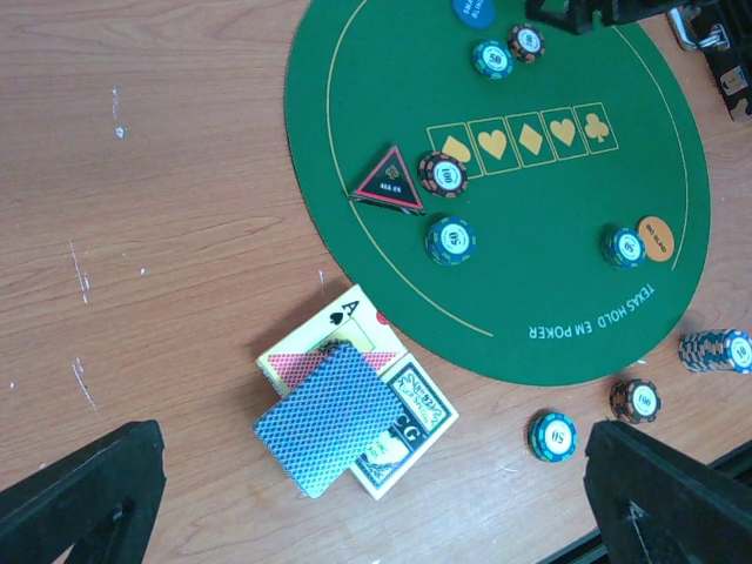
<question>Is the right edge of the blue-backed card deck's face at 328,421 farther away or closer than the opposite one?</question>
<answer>Farther away</answer>
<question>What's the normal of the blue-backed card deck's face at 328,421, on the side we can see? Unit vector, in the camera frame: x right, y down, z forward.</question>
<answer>x=0.32, y=-0.15, z=-0.94</answer>
